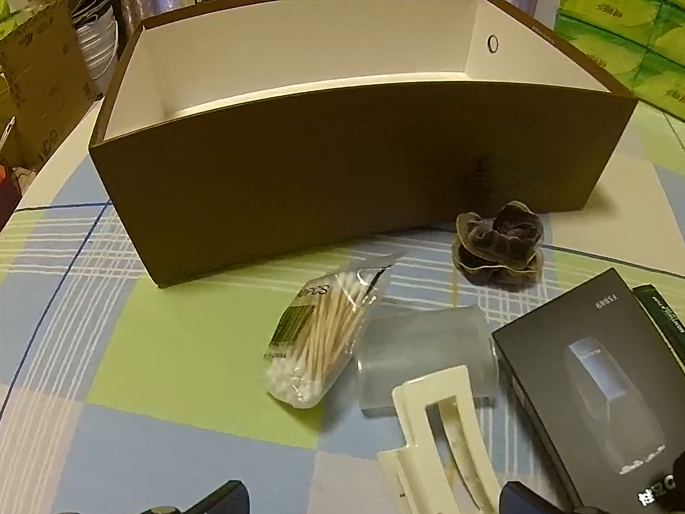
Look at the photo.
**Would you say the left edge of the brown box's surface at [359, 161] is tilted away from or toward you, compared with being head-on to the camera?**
Toward.

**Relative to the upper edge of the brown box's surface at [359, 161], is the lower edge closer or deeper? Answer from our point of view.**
Deeper.

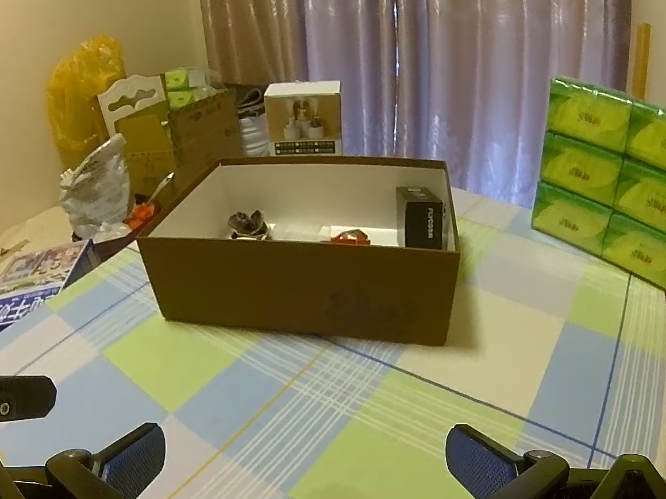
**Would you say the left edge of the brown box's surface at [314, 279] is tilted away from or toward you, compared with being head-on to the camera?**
Away.

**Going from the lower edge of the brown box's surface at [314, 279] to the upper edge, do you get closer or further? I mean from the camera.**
Closer.

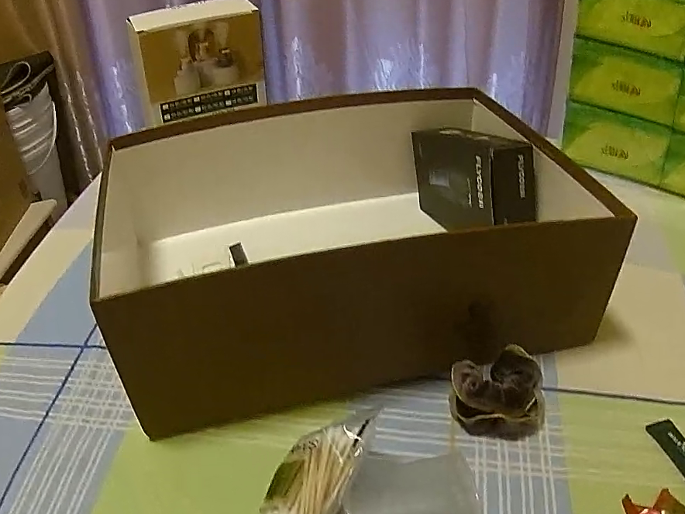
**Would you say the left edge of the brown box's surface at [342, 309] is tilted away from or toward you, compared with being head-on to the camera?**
Toward.

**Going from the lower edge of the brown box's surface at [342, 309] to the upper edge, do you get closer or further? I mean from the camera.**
Closer.

